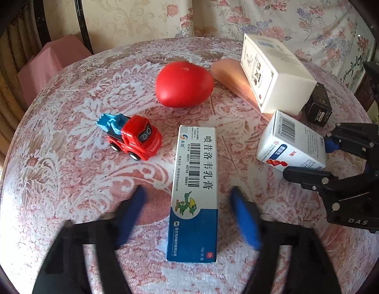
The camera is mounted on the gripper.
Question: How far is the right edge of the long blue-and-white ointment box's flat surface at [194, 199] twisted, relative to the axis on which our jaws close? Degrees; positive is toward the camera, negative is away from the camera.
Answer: 1

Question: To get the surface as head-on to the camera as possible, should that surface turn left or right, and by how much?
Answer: Turn it left by 3 deg.

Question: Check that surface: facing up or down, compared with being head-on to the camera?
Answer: Up.

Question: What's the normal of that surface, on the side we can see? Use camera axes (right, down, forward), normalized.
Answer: [0.01, -0.53, -0.85]

